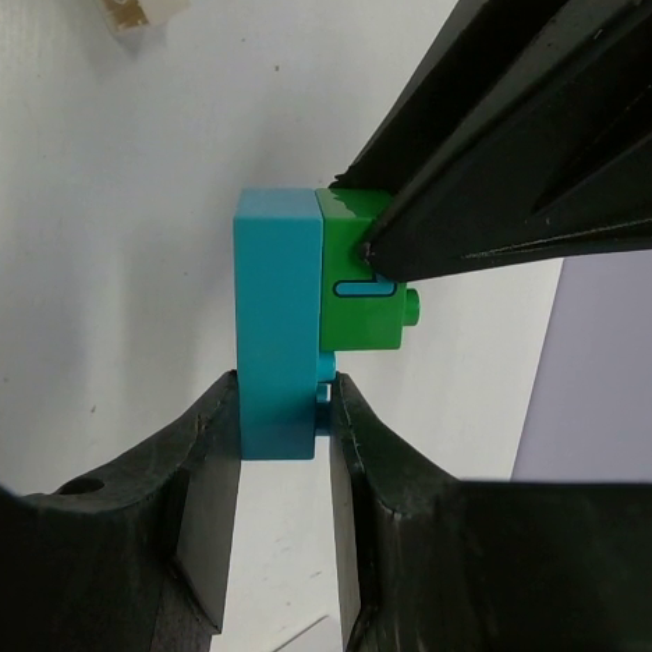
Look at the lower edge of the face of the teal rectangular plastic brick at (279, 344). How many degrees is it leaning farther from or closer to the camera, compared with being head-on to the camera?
farther from the camera by 28°

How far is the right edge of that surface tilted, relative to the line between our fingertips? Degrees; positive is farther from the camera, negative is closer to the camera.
2

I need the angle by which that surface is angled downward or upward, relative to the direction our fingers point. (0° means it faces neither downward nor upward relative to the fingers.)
upward by 25°

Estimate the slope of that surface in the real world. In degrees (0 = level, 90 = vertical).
42°

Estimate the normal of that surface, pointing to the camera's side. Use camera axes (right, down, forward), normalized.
[0.05, 0.44, -0.89]

